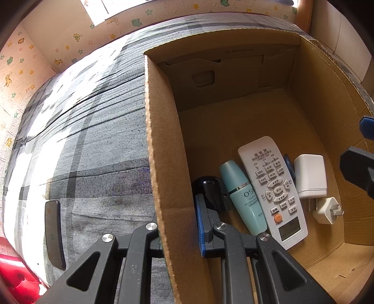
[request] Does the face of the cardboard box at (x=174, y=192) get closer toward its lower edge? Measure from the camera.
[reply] yes
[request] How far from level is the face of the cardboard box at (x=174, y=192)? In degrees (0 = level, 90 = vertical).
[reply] 73°
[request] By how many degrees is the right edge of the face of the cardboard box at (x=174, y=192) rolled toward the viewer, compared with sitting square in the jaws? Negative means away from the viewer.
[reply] -58
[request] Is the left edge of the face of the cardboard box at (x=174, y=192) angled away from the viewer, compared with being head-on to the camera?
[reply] no
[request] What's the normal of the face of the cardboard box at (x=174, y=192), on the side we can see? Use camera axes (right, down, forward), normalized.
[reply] x=0.86, y=-0.35, z=-0.36
